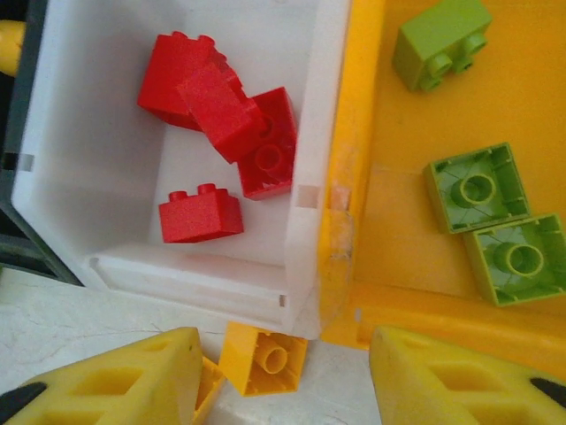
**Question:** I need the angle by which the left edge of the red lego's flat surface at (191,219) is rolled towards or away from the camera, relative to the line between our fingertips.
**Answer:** Away from the camera by 14 deg

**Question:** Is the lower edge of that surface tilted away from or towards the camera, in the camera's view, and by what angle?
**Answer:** Towards the camera by 2 deg

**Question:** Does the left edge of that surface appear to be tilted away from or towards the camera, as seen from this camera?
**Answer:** Away from the camera

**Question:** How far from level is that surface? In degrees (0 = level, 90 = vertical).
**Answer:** 1 deg

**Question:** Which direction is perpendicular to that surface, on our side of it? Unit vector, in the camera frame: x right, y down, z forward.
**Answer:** (-0.24, -0.04, -0.97)

